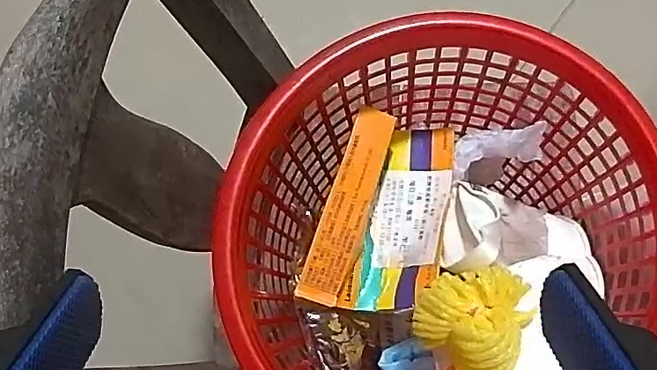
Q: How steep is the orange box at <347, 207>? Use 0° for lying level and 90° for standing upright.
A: 6°
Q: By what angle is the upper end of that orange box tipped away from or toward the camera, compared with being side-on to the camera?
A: 5° away
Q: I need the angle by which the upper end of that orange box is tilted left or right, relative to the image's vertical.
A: 18° right
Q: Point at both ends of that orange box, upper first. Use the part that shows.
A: <379, 110> and <315, 303>
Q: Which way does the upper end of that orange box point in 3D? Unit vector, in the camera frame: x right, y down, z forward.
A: (0.31, -0.94, 0.12)
